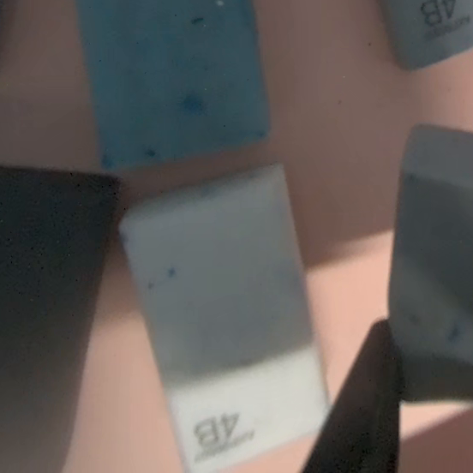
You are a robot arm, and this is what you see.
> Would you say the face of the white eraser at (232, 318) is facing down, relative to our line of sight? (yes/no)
Yes
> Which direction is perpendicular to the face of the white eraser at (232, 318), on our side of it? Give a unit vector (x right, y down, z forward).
x=0.01, y=0.40, z=-0.92
